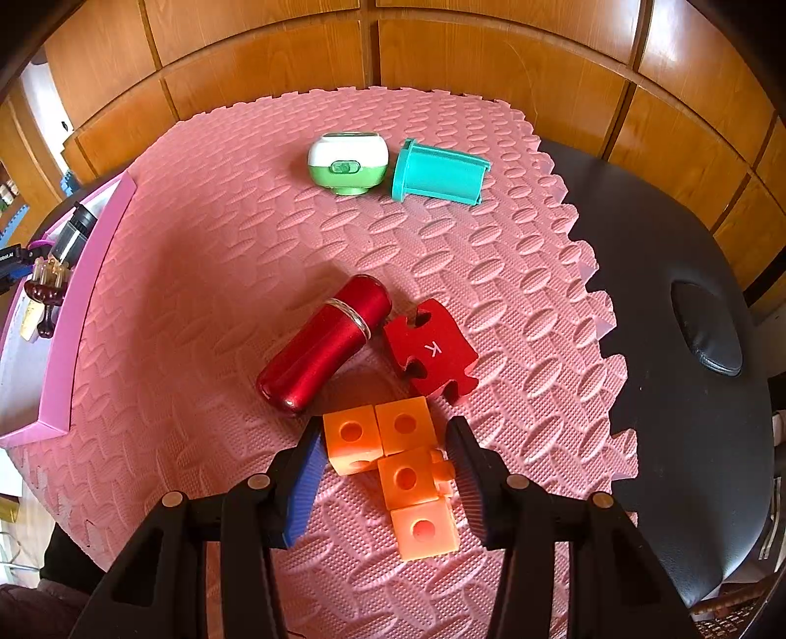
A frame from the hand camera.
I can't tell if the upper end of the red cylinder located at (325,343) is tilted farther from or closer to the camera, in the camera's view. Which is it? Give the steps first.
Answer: Ends: upper (383,285); lower (268,403)
Axis, lower to upper (right, down, forward): x=0.62, y=-0.67, z=0.41
Result: Farther.
